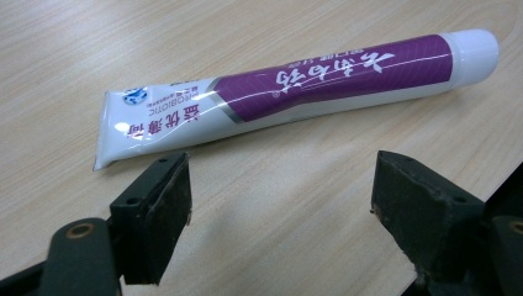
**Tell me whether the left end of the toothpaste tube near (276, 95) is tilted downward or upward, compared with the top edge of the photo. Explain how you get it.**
Ends: left (83, 136); right (497, 48)
Result: Down

